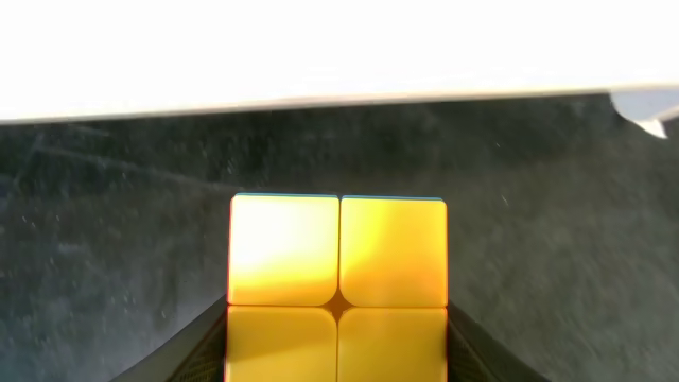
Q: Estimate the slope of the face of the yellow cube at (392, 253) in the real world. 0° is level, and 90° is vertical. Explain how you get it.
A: Normal (right, down, forward): x=0.04, y=-0.15, z=-0.99
Up: x=0.06, y=-0.23, z=-0.97
Result: 5 degrees
